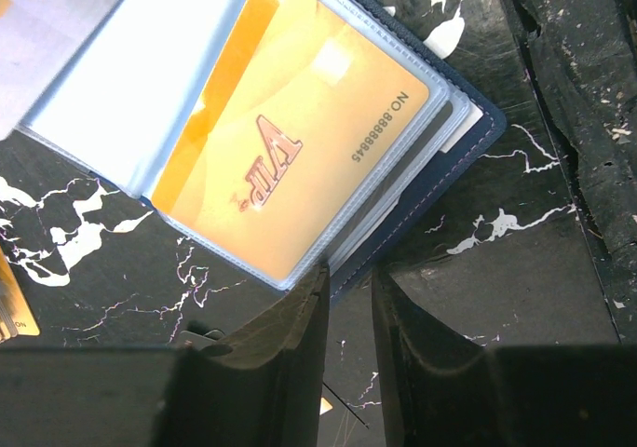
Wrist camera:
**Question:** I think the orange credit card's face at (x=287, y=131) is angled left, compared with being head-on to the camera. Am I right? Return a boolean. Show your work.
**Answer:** Normal (right, down, forward): x=-0.16, y=0.48, z=-0.86
Result: True

